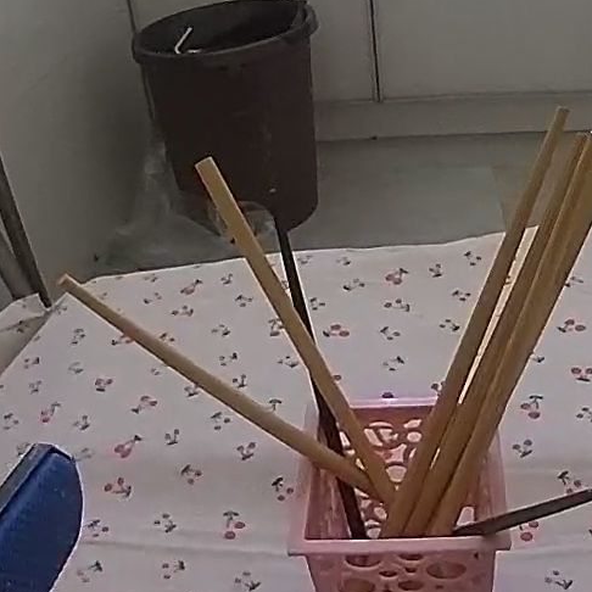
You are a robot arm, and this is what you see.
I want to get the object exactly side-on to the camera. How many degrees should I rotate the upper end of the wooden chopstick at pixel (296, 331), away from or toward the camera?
Turn it away from the camera by 7 deg.
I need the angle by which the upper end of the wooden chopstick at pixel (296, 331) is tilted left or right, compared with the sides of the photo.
Left by 29 deg.
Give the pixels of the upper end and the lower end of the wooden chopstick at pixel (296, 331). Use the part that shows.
(203, 159) and (394, 499)
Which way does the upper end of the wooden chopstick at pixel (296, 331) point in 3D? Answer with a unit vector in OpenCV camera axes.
[-0.48, -0.87, -0.07]
